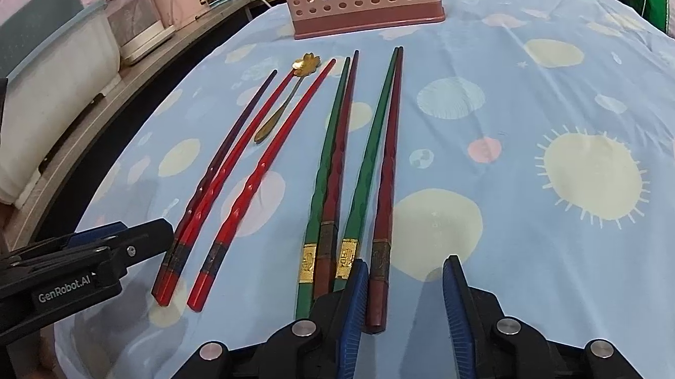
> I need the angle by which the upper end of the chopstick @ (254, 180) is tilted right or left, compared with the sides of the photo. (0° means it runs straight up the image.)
right by 30 degrees
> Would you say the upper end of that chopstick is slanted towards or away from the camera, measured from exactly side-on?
away
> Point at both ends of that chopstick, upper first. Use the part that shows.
(334, 59) and (192, 310)
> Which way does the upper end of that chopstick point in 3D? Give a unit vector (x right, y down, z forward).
x=0.30, y=-0.76, z=0.58
